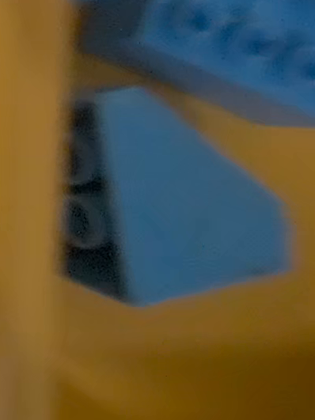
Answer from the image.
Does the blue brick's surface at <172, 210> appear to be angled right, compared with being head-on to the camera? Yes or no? Yes
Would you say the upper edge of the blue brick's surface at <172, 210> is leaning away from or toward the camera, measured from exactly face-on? Toward
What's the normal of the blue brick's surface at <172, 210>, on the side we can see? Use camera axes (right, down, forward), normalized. [0.71, 0.16, -0.69]
